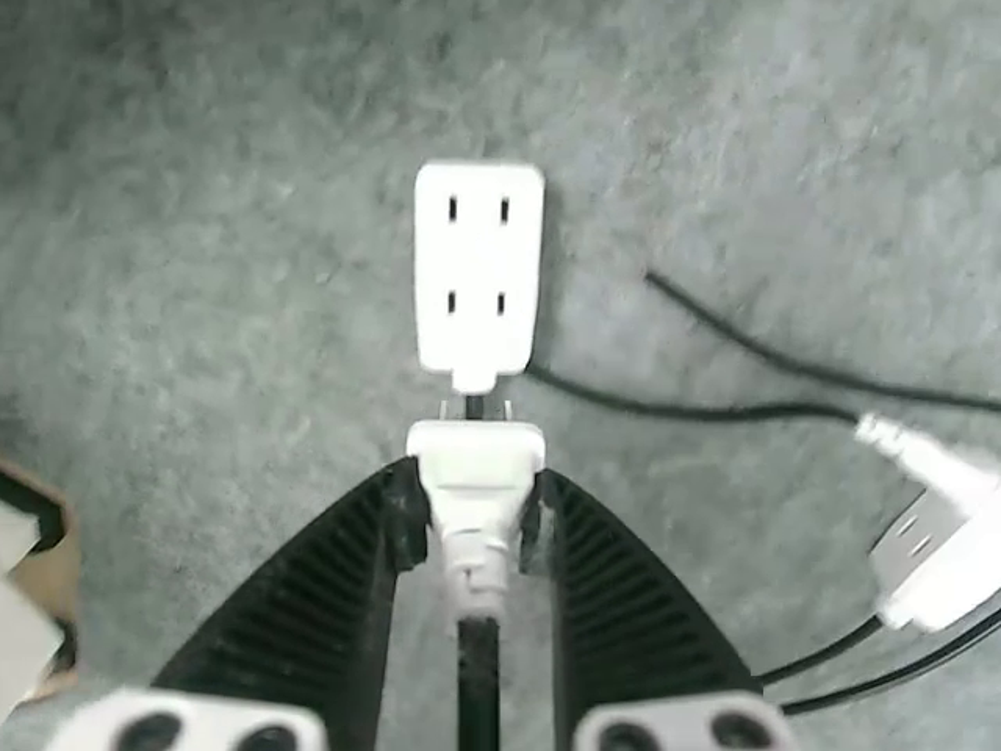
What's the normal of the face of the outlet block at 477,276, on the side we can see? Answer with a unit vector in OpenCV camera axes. (0.03, 0.39, -0.92)
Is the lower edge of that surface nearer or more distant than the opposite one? More distant.
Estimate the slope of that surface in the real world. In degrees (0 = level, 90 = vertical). 4 deg.
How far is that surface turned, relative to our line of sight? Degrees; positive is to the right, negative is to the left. 0
